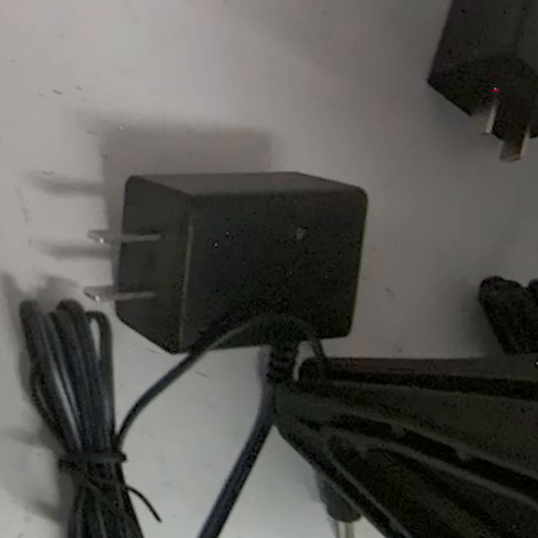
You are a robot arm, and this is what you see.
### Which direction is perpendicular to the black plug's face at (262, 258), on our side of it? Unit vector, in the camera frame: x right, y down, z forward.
[0.65, 0.06, -0.75]

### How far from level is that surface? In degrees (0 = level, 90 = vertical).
10 degrees

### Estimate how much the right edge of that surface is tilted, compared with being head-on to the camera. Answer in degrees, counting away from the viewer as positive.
41

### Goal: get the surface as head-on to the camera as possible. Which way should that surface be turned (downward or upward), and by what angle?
turn it 4 degrees up

